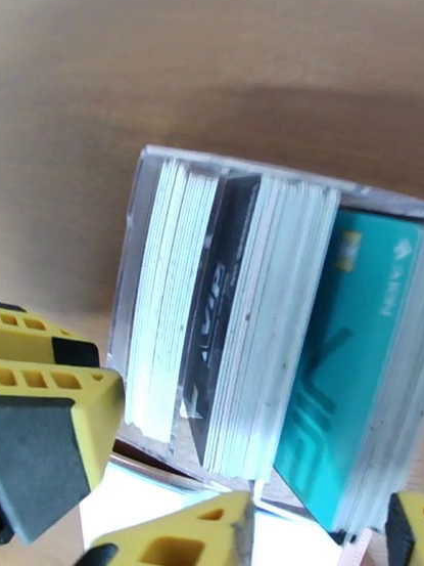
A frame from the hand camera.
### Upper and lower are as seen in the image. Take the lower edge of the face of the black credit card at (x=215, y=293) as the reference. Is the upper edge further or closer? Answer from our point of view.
further

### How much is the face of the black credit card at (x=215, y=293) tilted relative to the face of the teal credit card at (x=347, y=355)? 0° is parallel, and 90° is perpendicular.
2°

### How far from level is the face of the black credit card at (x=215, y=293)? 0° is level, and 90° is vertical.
47°

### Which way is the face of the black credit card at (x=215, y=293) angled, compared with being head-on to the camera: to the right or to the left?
to the left

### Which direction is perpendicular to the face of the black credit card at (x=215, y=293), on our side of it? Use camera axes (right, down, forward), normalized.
(-0.89, -0.11, -0.43)

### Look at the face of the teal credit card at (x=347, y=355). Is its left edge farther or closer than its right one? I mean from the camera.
farther

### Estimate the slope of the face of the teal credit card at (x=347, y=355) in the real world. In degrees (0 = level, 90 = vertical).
50°

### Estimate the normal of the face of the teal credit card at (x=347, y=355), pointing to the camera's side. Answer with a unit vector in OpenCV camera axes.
(-0.91, -0.12, -0.40)

